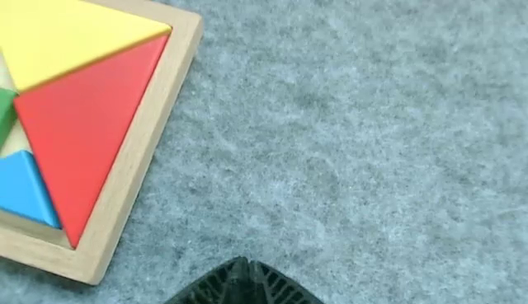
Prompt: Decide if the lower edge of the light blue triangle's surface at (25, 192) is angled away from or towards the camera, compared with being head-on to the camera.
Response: Towards.

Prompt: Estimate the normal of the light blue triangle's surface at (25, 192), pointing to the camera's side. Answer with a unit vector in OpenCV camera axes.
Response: x=0.00, y=-0.34, z=-0.94

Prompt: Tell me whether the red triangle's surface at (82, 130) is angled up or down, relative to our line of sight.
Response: Up.

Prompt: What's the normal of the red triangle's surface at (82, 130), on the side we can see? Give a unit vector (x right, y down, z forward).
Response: x=0.03, y=-0.34, z=-0.94

